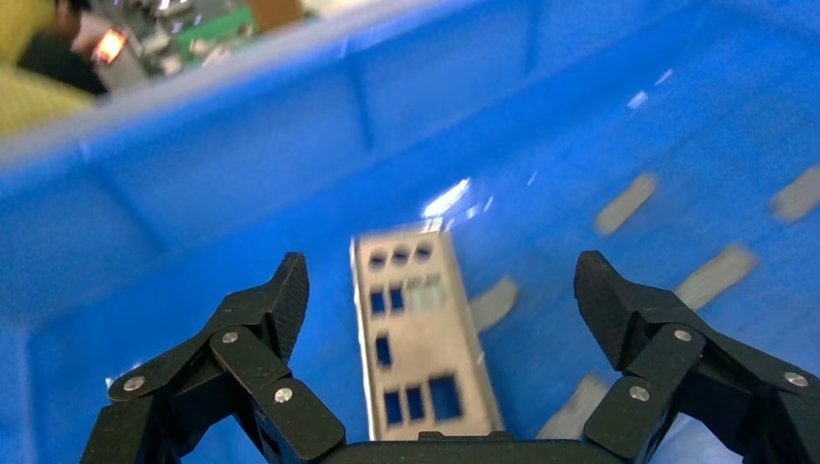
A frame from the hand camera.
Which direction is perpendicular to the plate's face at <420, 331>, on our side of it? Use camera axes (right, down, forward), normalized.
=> x=-0.10, y=-0.60, z=-0.80
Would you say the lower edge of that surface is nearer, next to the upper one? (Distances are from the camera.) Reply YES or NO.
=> YES
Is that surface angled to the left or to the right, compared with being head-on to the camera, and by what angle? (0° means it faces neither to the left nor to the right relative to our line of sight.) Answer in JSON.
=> {"direction": "left", "degrees": 5}
